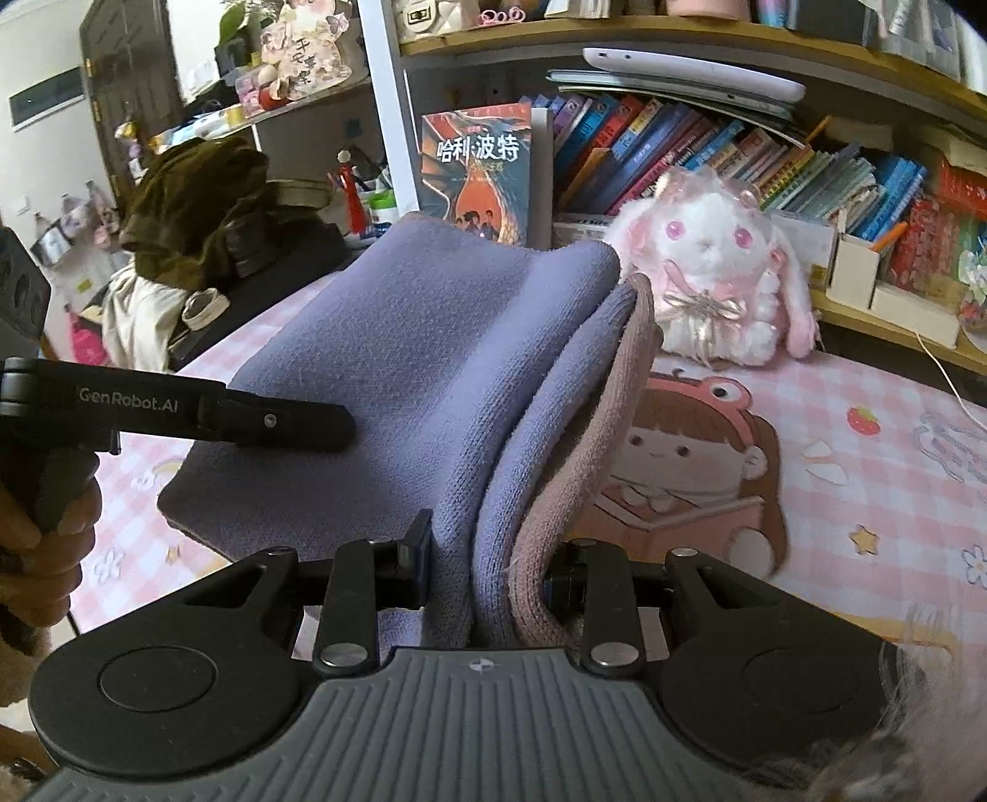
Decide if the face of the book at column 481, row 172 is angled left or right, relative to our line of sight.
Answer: left
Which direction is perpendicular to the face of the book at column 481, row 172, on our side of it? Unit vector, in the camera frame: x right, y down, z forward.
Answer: [-0.64, 0.34, -0.69]
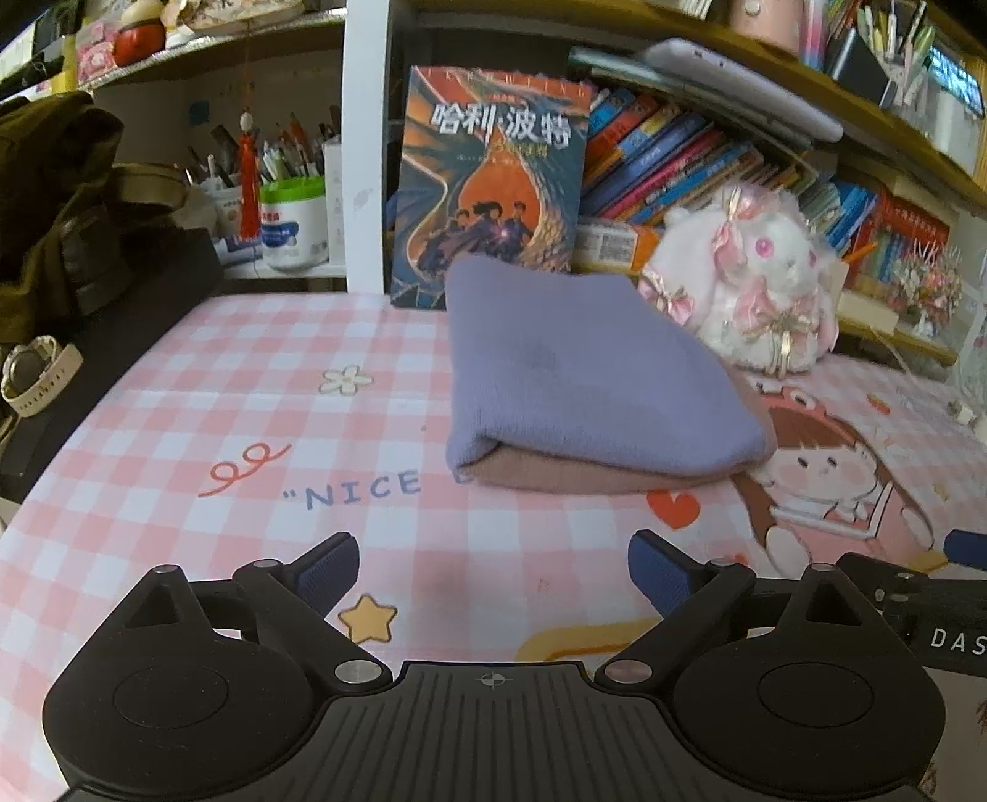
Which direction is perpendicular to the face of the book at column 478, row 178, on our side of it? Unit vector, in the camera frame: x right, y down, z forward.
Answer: [-0.12, 0.38, -0.92]
